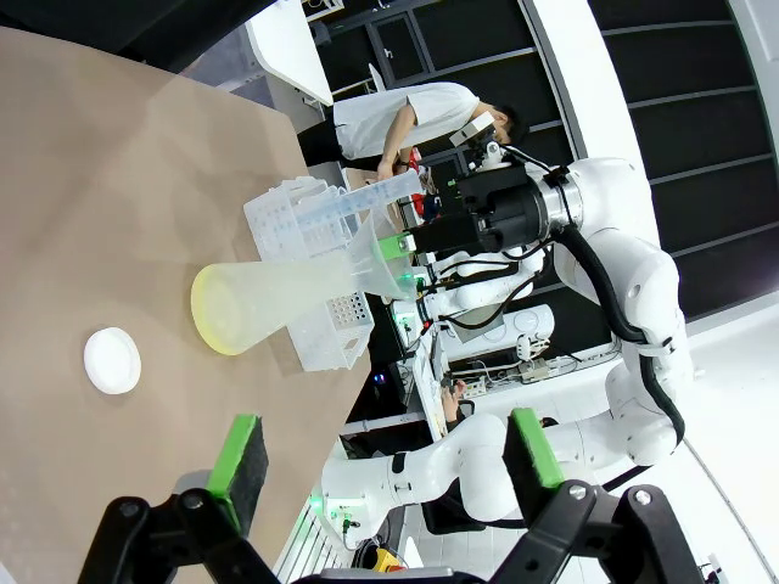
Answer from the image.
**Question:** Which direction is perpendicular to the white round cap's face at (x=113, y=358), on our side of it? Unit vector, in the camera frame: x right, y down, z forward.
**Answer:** [0.94, -0.25, -0.24]

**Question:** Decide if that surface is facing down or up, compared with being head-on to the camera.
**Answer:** up

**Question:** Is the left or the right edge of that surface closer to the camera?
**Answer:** the left edge

